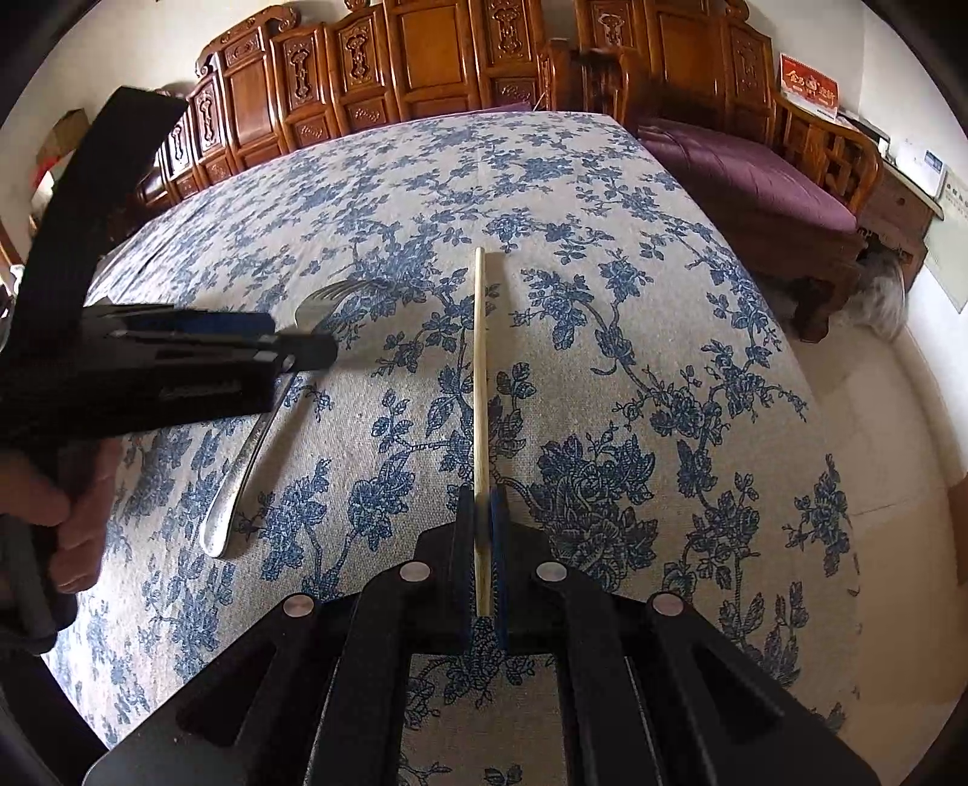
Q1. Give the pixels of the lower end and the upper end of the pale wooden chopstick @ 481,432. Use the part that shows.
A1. 484,616 and 478,247

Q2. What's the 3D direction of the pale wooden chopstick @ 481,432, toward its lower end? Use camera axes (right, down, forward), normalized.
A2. x=0.02, y=0.80, z=-0.60

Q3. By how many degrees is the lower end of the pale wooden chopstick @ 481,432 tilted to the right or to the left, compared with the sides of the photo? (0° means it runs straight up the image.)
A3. Right by 1°.

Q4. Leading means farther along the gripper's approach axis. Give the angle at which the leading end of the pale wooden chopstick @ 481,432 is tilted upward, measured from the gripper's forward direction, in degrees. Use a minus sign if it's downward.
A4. 41

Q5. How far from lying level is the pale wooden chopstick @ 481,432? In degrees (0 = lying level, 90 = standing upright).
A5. 1°.

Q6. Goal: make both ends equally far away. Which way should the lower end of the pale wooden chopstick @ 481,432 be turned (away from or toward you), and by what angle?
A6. Turn it away from me by 40°.

